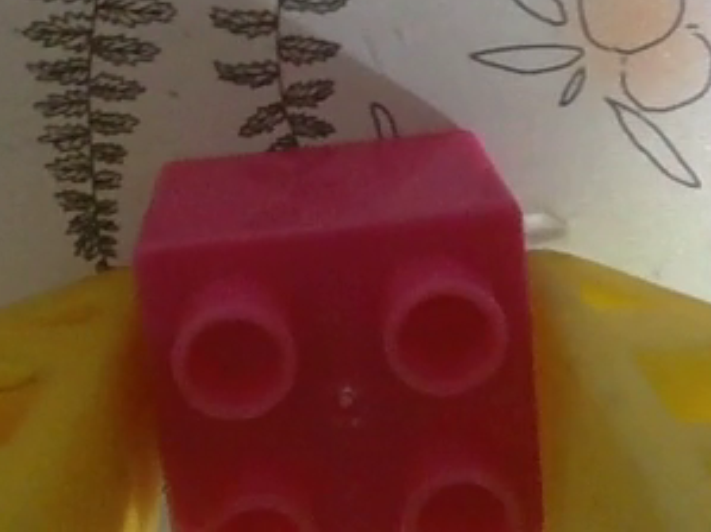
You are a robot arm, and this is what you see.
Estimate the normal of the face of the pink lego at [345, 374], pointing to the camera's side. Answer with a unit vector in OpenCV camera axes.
[0.03, 0.43, -0.90]
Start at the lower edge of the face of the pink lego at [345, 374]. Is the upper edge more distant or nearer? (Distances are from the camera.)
Nearer.
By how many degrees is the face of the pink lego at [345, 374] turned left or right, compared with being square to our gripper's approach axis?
Right by 1°.
